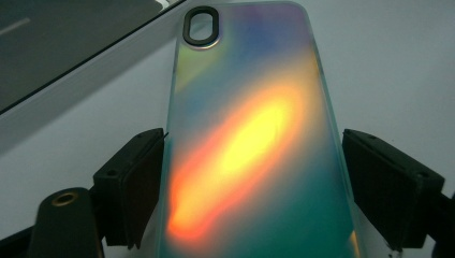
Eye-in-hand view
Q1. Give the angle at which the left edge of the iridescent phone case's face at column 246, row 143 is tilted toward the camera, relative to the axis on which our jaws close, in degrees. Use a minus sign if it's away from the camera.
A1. -1

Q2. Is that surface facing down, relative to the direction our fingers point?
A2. No

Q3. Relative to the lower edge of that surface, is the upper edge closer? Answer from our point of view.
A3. No

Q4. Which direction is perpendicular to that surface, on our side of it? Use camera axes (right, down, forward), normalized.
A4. (-0.01, -0.43, -0.90)

